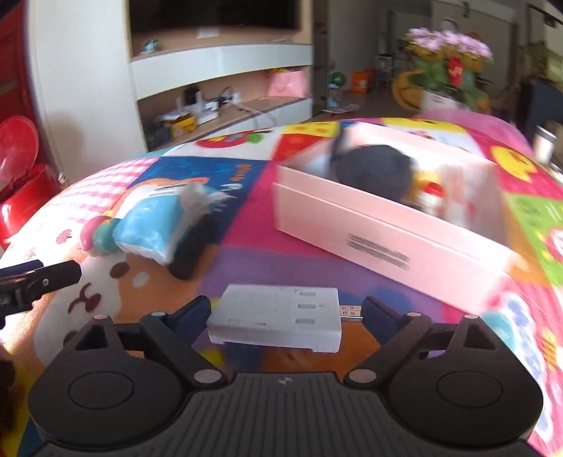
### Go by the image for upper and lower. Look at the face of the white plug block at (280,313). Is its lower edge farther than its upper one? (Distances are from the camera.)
No

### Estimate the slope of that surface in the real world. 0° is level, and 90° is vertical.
15°

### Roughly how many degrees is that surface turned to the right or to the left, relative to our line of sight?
To the left by 6°

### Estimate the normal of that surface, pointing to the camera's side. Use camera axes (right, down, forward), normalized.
(-0.07, -0.90, -0.43)

